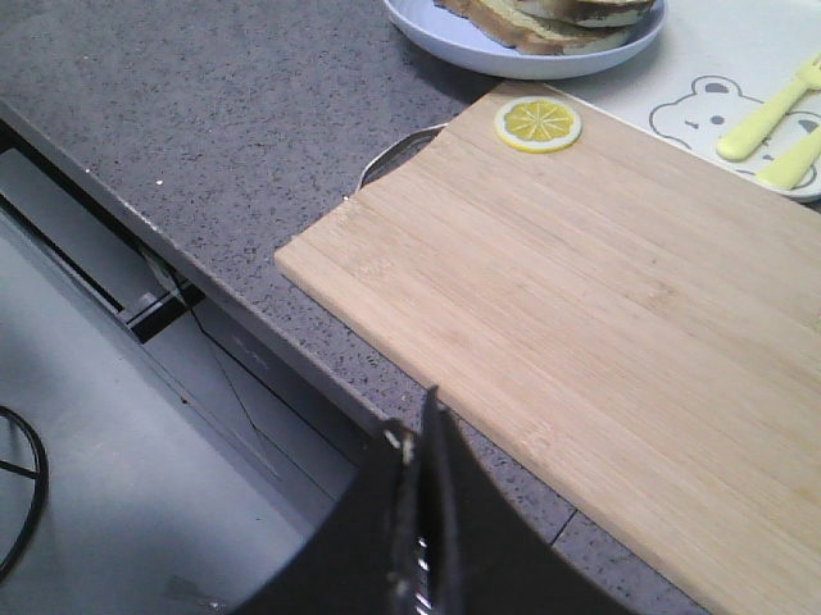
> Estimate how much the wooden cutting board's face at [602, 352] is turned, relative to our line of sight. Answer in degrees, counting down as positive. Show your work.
Normal (right, down, forward): [-0.03, -0.59, -0.81]
Result: -33
